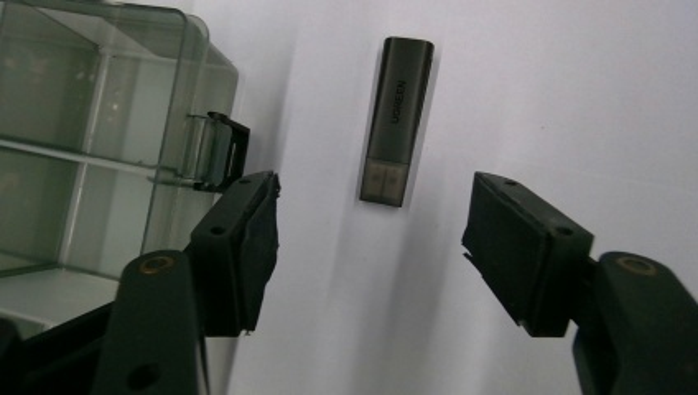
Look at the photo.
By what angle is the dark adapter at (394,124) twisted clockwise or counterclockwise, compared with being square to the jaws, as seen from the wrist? clockwise by 10°
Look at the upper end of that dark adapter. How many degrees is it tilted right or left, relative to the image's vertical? right by 10°
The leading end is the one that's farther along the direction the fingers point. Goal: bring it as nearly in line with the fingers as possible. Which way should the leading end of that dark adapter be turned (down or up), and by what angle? turn it down by 73°
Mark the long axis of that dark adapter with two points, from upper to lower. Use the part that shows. (409,38) and (380,203)
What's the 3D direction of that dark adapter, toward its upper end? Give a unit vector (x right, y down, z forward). (0.17, -0.98, -0.03)
